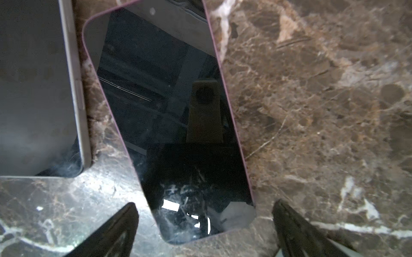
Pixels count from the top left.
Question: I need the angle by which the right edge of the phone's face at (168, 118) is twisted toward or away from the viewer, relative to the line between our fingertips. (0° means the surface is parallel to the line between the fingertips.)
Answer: 1° away.

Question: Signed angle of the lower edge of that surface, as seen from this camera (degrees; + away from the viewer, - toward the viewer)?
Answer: 7

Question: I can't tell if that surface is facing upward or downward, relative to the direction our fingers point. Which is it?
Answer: Up.

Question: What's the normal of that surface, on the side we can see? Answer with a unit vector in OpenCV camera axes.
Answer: x=0.02, y=0.18, z=-0.98

